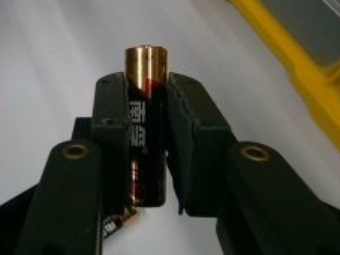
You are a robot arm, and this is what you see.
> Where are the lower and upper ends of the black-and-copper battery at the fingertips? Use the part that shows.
(151, 206) and (145, 45)
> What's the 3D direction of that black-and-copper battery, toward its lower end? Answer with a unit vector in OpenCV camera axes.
(0.03, 1.00, 0.06)
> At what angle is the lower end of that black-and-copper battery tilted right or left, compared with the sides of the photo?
Right by 2°
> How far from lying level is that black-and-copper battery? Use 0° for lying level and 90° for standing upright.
17°
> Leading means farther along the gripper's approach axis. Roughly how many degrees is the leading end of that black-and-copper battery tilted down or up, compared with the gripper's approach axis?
Up by 67°
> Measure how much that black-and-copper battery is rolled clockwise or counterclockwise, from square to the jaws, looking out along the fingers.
Counterclockwise by 2°
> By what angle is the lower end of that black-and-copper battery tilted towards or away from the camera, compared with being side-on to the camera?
Away from the camera by 3°
